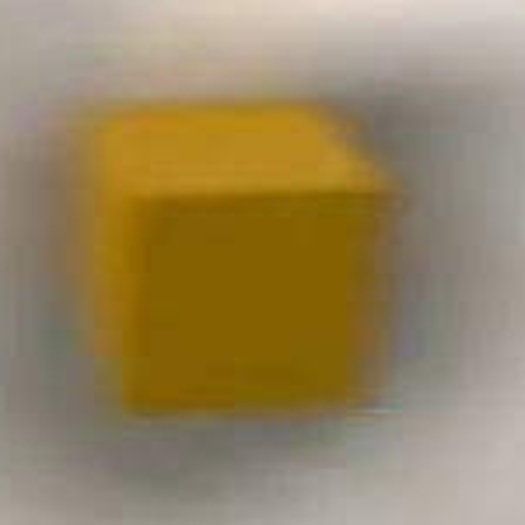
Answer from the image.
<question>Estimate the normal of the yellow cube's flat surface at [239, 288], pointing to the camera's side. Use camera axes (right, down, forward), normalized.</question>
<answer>[0.24, 0.49, -0.84]</answer>
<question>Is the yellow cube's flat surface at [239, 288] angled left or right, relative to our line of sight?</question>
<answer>right</answer>
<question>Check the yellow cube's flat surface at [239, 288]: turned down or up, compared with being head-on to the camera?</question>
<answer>down</answer>
